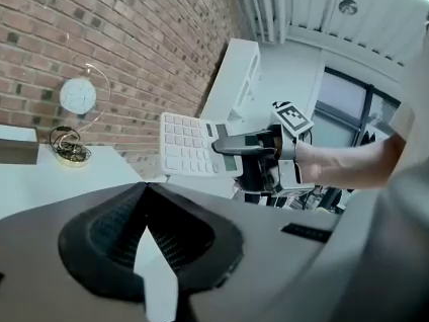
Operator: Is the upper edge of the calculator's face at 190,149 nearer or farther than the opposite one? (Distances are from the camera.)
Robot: farther
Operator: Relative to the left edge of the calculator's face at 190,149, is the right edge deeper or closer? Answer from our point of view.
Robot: deeper
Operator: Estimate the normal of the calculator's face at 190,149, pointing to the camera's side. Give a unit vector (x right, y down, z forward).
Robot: x=0.51, y=-0.35, z=-0.79
